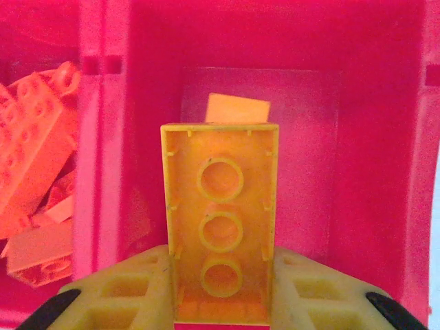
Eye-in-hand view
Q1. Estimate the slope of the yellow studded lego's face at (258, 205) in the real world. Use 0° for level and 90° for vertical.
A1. 7°.

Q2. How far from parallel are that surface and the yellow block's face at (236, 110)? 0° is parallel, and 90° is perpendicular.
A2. 8°.

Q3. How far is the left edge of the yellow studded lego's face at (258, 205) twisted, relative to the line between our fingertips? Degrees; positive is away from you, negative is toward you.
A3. 3

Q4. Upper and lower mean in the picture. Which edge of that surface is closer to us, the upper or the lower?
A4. Upper.

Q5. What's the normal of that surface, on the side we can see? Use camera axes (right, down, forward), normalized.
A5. [-0.06, 0.16, -0.99]

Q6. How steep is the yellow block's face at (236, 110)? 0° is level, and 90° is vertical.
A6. 2°.

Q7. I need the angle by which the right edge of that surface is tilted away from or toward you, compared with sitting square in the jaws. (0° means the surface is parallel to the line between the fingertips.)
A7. Toward by 6°.

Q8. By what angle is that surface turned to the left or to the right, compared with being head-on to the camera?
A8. Left by 3°.

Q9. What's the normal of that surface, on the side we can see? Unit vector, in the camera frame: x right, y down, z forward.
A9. [-0.11, 0.02, -0.99]

